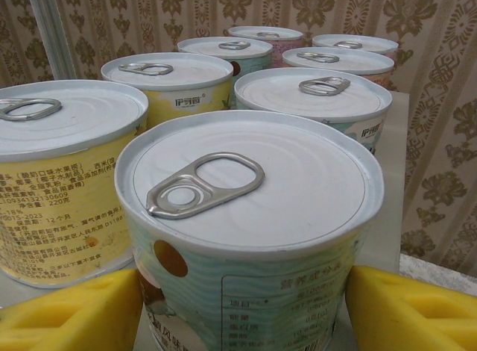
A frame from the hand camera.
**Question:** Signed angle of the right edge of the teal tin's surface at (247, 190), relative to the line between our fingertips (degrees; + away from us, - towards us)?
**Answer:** 1

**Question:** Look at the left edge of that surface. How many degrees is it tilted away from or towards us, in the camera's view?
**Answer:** 2 deg towards.

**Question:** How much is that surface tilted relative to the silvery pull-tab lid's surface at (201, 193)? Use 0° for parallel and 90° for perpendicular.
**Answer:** 2 deg.

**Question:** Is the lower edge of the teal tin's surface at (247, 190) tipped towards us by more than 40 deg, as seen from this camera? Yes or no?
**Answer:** Yes.

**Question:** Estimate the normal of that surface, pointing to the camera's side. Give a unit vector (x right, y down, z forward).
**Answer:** x=0.01, y=-0.84, z=-0.54

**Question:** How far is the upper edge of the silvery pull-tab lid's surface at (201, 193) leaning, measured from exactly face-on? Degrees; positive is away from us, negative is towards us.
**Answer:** 55

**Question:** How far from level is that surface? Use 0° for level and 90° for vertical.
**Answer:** 2 deg.

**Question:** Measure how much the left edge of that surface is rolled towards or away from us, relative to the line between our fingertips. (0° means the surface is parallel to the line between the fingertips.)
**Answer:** 1 deg towards.

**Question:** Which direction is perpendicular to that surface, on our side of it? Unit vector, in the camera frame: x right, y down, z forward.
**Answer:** x=0.01, y=-0.86, z=-0.52

